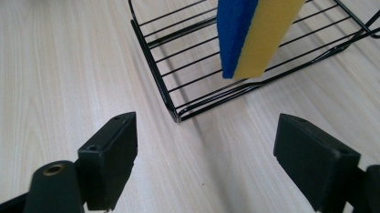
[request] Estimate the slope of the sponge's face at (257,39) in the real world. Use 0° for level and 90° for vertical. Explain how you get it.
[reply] Normal (right, down, forward): x=0.01, y=0.90, z=-0.43
Up: x=-0.10, y=-0.38, z=-0.92
Result: 87°
